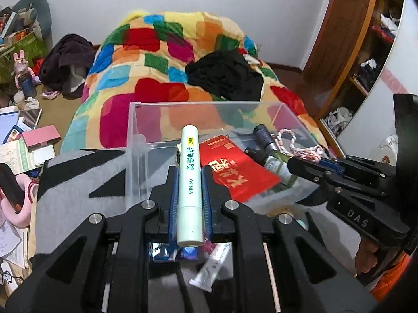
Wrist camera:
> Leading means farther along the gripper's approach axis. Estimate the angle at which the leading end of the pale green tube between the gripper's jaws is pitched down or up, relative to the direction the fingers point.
up by 20 deg
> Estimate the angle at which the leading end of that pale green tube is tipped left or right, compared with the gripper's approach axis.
0 deg
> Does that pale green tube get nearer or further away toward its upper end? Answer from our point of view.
further away
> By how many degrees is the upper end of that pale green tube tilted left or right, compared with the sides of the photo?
0 deg
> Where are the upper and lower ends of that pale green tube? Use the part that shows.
(190, 125) and (190, 246)
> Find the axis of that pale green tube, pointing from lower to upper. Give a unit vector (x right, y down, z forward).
[-0.08, -0.70, 0.71]
